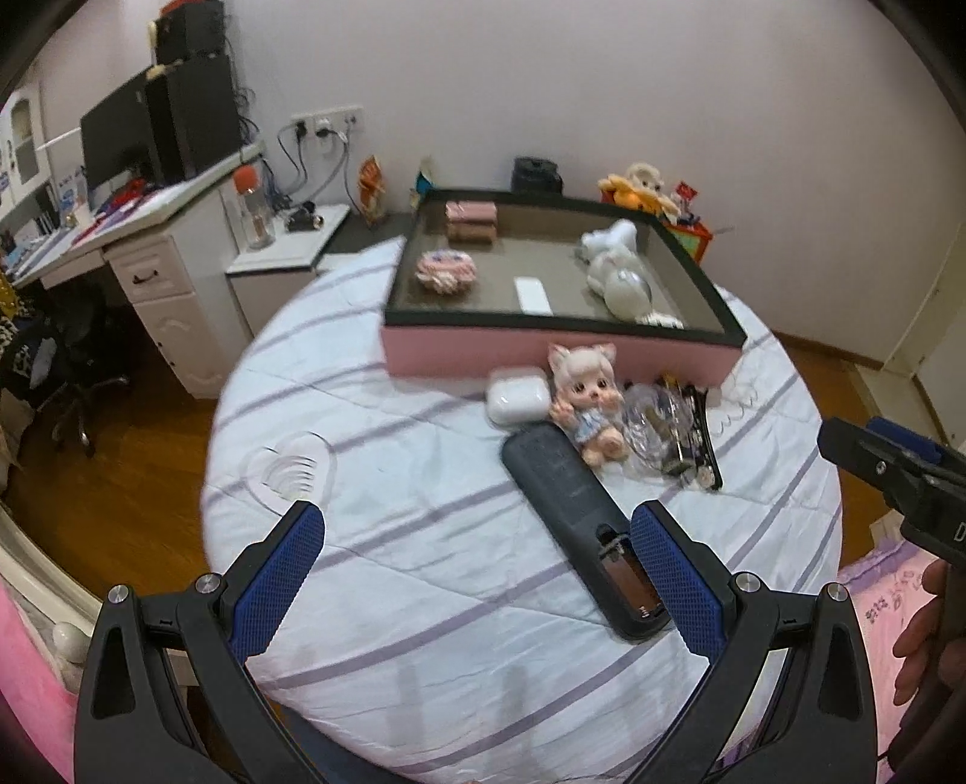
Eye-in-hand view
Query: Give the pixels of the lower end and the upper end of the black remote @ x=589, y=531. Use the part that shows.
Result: x=651, y=636 and x=525, y=426
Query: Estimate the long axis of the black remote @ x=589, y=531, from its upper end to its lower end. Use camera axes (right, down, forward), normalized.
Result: [0.41, 0.70, -0.58]
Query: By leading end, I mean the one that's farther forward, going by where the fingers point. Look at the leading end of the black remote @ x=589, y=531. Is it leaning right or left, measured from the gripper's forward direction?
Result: Left
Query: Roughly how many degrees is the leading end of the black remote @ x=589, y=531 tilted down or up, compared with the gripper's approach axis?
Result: 35 degrees up
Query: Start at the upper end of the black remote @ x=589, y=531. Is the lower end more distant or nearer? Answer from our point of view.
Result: Nearer
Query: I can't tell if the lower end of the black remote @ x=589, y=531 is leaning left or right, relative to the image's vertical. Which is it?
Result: Right
